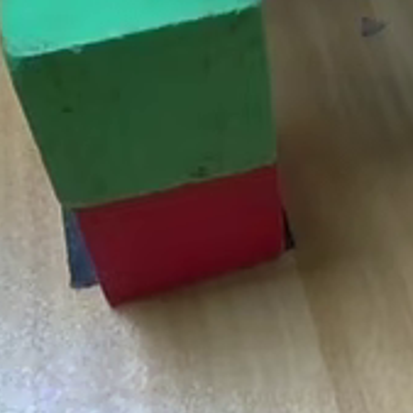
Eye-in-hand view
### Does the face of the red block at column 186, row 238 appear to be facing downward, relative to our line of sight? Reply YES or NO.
YES

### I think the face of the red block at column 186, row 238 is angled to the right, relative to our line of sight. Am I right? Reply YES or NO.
YES

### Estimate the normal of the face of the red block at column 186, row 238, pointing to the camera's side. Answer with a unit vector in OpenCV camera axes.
x=0.28, y=0.77, z=-0.58

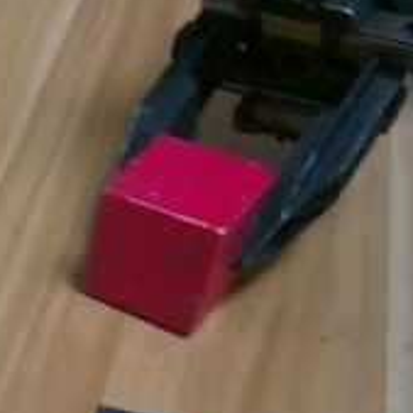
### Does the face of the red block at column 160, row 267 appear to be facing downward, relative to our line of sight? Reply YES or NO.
YES

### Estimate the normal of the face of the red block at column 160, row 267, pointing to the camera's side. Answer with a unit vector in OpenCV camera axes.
x=-0.40, y=0.40, z=-0.83

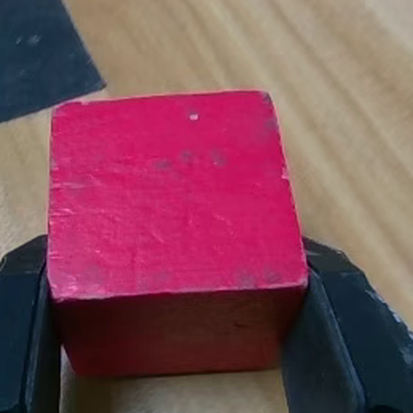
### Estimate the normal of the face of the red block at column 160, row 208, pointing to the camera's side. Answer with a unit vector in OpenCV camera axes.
x=0.04, y=-0.55, z=-0.83

